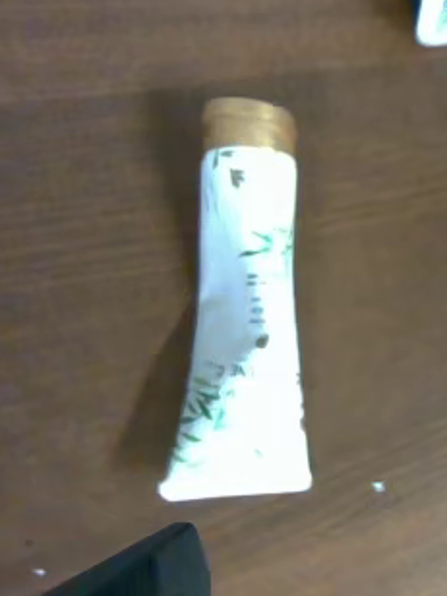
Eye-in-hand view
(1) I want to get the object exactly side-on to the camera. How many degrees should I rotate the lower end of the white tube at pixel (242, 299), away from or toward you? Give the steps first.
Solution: Ends: lower (243, 495); upper (243, 99)
Axis, upper to lower (right, down, forward): x=-0.01, y=1.00, z=-0.07
Result: turn it away from me by 4°
